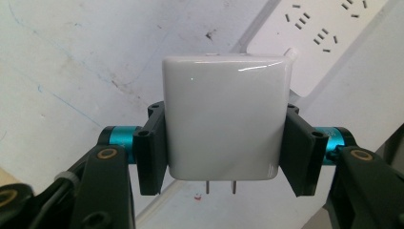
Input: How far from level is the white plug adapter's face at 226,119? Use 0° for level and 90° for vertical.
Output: 6°
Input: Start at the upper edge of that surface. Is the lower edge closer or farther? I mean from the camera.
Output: farther
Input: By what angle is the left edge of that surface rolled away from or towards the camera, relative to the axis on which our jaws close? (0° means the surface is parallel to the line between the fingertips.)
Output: away by 1°
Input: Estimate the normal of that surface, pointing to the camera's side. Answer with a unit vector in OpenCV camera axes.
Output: [-0.01, 0.29, -0.96]
